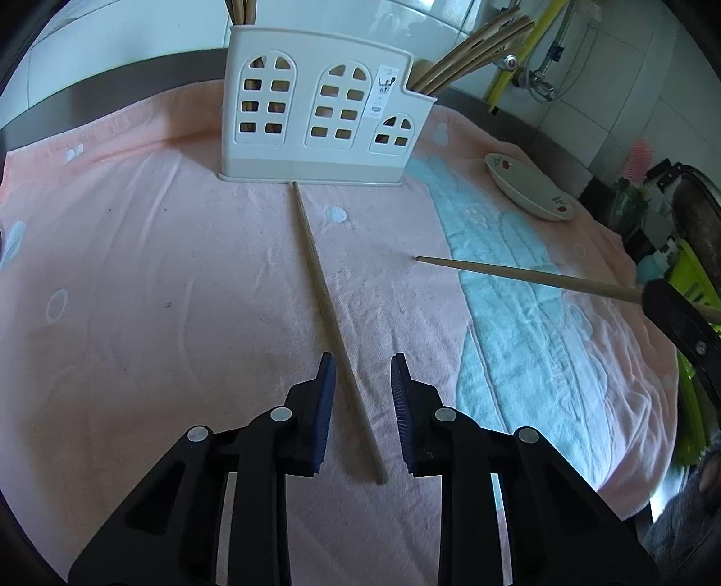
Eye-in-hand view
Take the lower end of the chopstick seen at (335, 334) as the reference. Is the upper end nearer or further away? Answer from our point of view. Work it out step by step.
Ends: upper (293, 181); lower (386, 483)
Axis, lower to upper (right, down, forward): (-0.31, -0.80, 0.51)
Result: further away
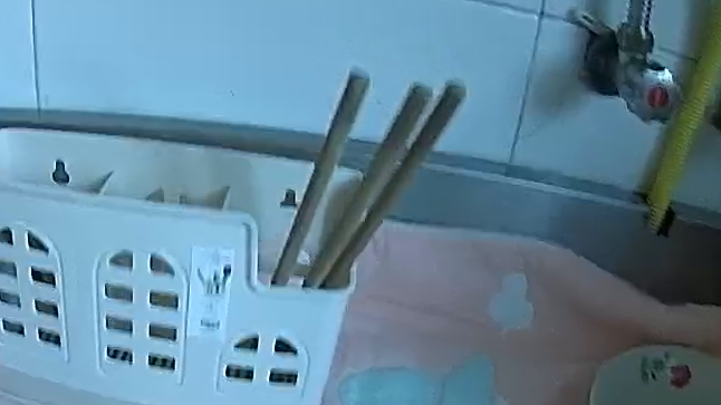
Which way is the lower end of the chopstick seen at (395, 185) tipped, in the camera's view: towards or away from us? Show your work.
Ends: lower (325, 287); upper (461, 83)
Axis, upper to lower (right, down, forward): (-0.36, 0.56, 0.75)
Result: away
